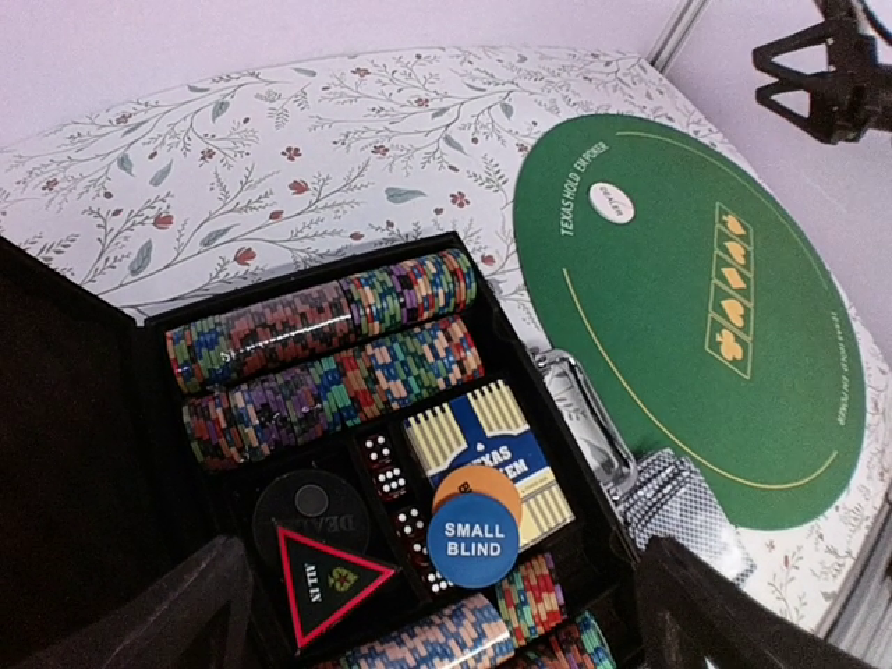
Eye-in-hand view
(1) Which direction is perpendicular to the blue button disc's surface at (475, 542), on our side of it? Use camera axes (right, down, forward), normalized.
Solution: (0.26, -0.42, -0.87)
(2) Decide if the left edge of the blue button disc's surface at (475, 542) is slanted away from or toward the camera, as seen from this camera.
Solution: Toward the camera
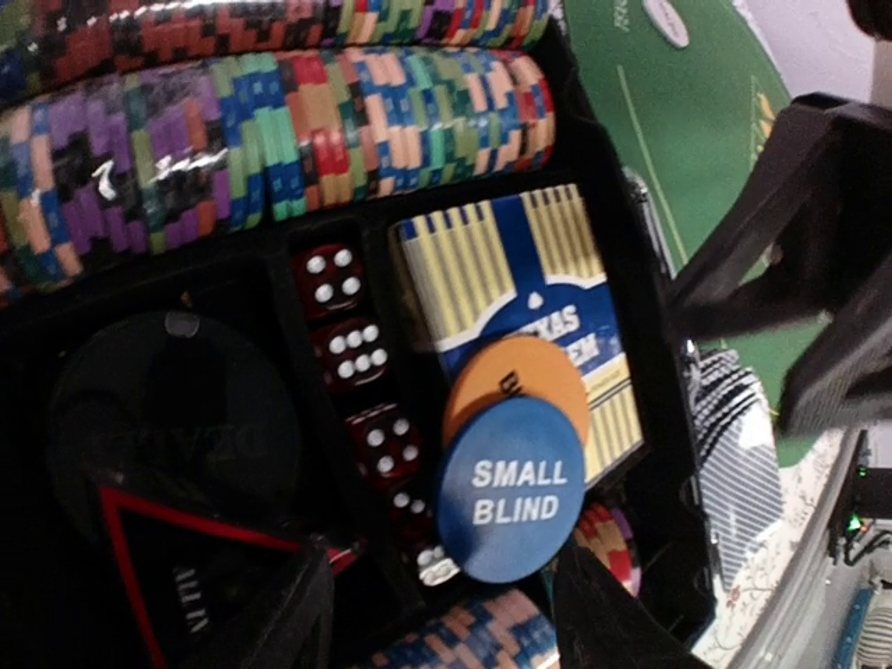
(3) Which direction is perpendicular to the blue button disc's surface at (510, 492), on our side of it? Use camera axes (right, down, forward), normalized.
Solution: (0.53, -0.06, -0.85)
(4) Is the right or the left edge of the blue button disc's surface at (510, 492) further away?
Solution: The right edge
